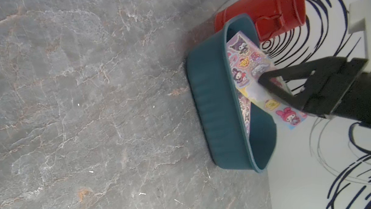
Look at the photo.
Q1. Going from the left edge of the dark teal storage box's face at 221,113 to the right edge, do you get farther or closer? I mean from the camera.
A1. closer

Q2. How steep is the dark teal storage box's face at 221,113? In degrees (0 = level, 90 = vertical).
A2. 80°

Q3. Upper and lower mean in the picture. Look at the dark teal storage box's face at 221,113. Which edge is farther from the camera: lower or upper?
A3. lower

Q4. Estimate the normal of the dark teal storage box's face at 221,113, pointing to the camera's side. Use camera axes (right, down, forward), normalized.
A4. (-0.52, 0.34, -0.78)

